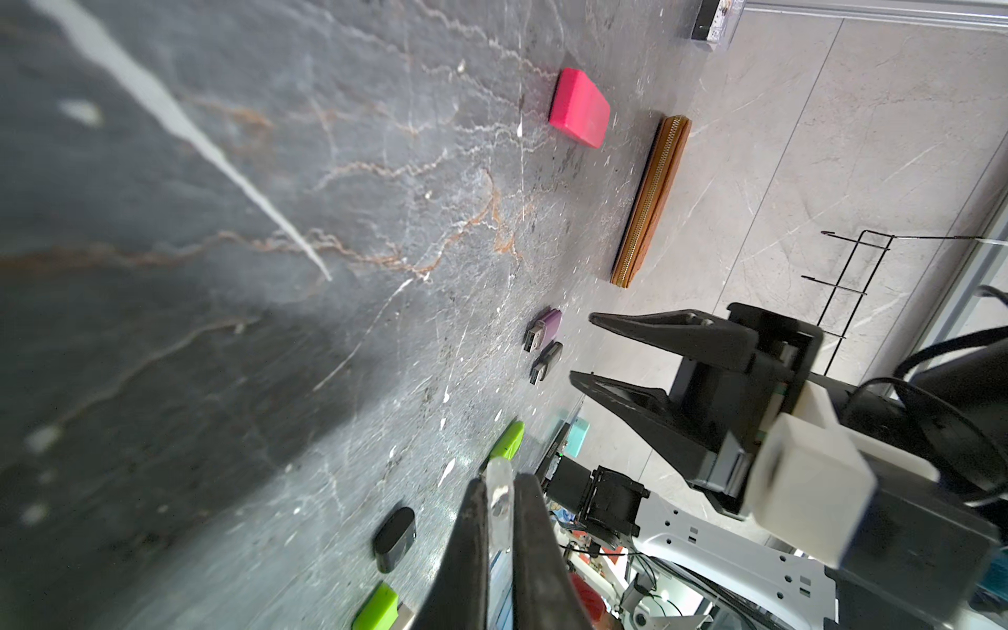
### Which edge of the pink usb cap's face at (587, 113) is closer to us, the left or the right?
left

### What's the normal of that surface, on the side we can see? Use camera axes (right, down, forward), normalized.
[0.84, 0.40, -0.36]

